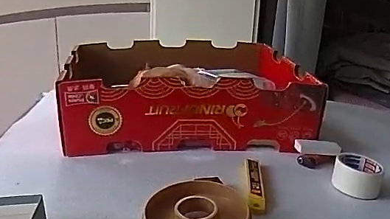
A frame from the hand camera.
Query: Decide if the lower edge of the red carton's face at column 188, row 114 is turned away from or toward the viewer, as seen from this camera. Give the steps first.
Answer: Normal (right, down, forward): x=0.15, y=0.33, z=-0.93
Result: Away from the viewer
